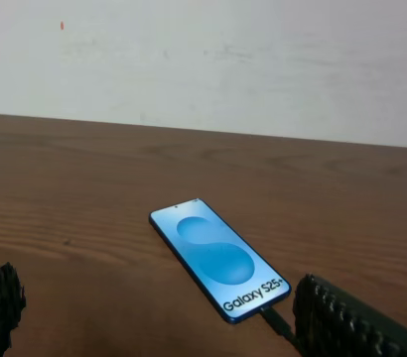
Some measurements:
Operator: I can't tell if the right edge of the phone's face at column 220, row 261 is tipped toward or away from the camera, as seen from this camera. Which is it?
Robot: away from the camera
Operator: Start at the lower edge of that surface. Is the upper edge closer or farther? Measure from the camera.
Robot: farther
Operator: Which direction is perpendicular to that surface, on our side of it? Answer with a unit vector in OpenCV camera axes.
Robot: [0.12, -0.84, -0.53]
